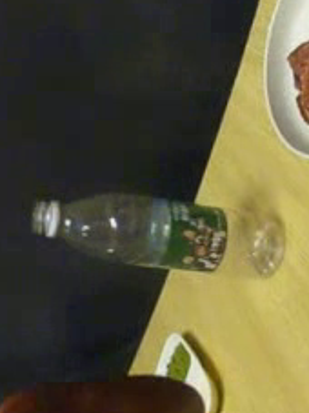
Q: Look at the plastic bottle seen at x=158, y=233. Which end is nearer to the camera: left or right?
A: The left end
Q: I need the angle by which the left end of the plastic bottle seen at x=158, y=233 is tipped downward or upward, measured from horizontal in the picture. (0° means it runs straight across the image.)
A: Upward by 7°
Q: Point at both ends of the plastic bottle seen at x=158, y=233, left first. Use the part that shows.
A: x=32, y=218 and x=283, y=249
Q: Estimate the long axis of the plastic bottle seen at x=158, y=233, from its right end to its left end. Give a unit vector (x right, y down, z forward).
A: [-0.97, -0.14, -0.20]
